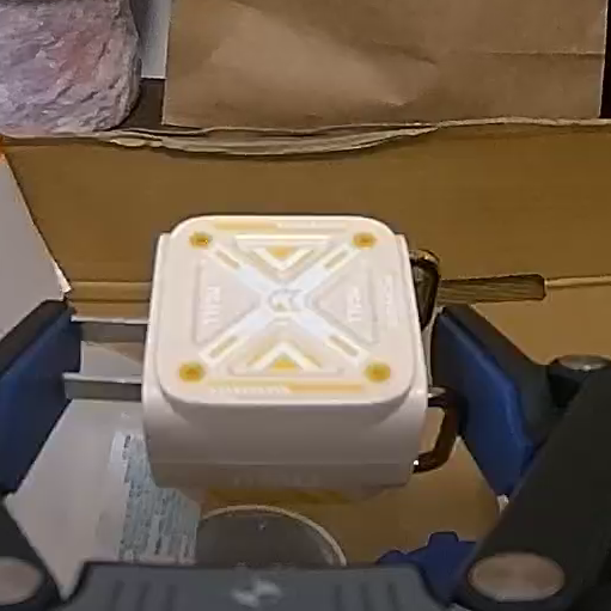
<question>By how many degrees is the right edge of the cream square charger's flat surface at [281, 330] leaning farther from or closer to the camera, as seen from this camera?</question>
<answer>0 deg</answer>
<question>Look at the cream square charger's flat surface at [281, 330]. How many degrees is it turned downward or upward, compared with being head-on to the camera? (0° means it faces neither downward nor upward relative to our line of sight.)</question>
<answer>39 deg up</answer>
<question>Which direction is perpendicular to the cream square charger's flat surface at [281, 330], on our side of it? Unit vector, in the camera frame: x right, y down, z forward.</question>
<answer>(0.02, -0.65, -0.76)</answer>
